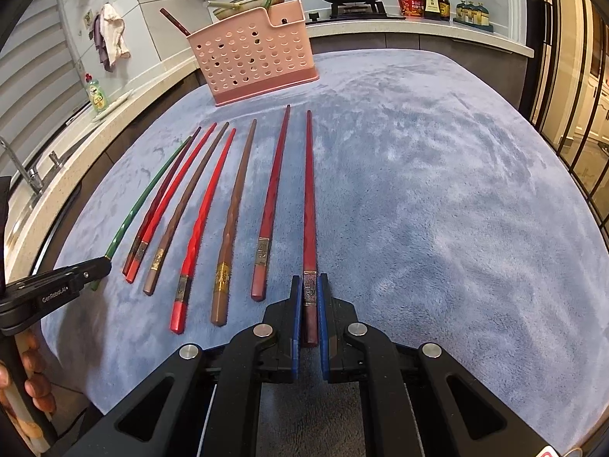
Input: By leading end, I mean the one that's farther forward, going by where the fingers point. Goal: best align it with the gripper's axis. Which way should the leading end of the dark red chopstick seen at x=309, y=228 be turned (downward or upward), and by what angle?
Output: Turn it 35° down
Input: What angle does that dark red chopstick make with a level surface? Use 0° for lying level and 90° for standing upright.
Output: 2°
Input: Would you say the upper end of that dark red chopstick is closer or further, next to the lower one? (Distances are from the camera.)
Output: Further
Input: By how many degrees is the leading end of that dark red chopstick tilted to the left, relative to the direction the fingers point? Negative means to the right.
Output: 1
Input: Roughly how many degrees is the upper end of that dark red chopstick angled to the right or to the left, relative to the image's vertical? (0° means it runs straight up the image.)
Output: 0°
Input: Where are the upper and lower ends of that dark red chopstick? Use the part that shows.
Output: x=309, y=110 and x=310, y=346
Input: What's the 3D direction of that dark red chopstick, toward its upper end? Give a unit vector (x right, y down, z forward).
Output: (0.01, -0.78, 0.63)
